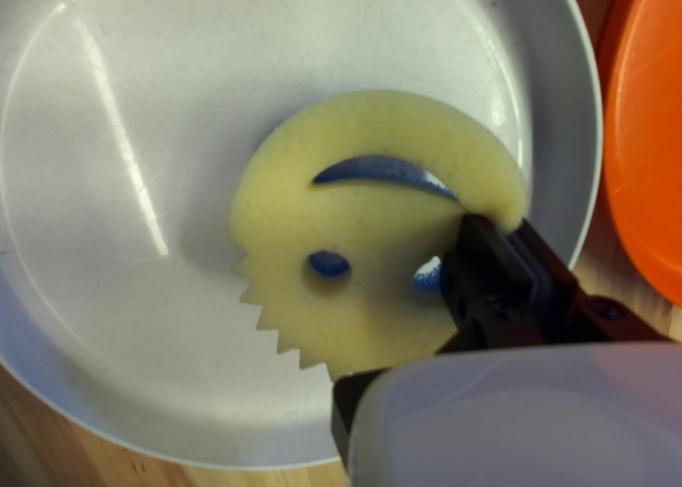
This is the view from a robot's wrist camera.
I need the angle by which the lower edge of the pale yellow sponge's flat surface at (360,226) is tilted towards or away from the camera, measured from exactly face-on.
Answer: away by 23 degrees
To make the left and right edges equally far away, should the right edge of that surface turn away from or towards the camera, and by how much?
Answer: 0 degrees
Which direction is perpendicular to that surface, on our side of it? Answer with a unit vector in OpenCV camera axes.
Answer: (-0.03, 0.42, -0.91)
